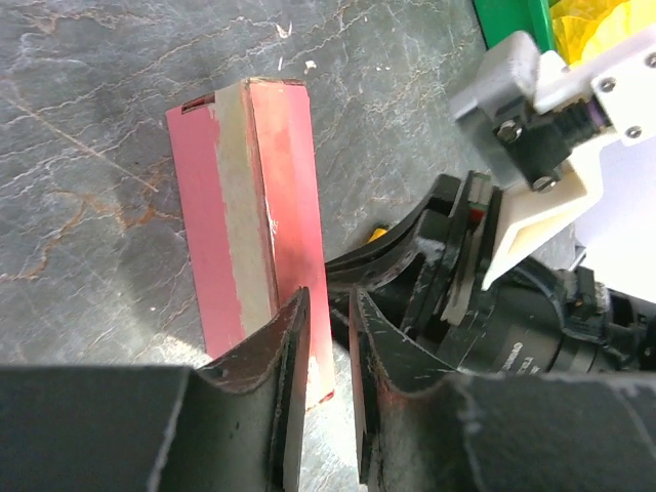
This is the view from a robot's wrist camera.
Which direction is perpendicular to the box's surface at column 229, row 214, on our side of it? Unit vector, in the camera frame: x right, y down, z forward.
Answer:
x=-0.75, y=0.23, z=-0.62
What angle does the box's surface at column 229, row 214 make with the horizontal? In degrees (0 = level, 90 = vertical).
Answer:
88 deg
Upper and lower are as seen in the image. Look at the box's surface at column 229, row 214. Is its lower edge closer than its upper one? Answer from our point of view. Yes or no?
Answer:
No
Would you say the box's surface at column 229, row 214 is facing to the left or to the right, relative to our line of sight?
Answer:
To the left
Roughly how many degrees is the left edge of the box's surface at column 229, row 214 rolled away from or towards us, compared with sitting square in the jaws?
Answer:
48 deg away from us
